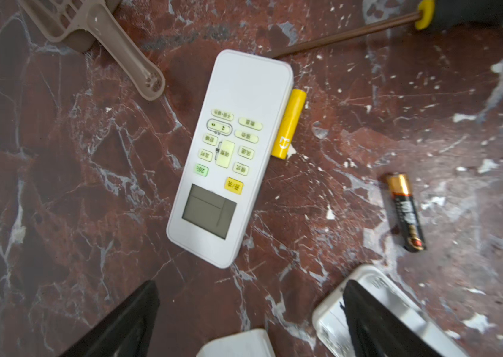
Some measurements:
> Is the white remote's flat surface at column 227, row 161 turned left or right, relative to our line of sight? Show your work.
Normal (right, down, forward): x=-0.27, y=0.00, z=-0.96
Result: left
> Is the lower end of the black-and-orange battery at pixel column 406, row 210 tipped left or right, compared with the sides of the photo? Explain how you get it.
Ends: lower column 417, row 252; upper column 396, row 173
Result: right
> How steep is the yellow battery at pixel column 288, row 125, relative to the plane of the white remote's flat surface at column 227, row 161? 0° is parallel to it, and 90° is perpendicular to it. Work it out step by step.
Ends: upper column 300, row 90; lower column 277, row 157
Axis, lower to upper (right, down, forward): x=0.35, y=-0.94, z=-0.06
Other normal: x=-0.27, y=0.00, z=-0.96
Result: 2 degrees
